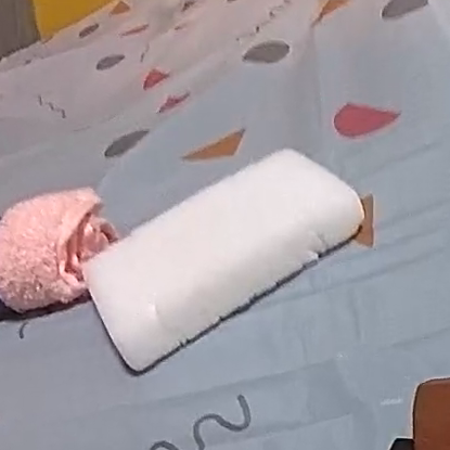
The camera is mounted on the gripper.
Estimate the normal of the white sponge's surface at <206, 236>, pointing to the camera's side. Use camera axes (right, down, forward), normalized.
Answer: (-0.32, -0.75, -0.58)
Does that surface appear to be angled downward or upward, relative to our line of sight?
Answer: Up.
